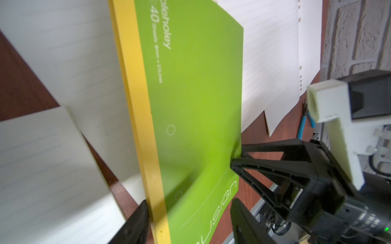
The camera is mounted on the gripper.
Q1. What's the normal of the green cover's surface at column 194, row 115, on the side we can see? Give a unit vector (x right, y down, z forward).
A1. (0.75, 0.15, -0.65)

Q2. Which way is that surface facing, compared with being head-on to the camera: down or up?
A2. Down.

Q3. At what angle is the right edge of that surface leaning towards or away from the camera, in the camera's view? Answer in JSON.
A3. {"direction": "away", "degrees": 49}

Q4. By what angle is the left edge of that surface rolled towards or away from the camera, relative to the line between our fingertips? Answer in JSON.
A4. {"direction": "towards", "degrees": 47}

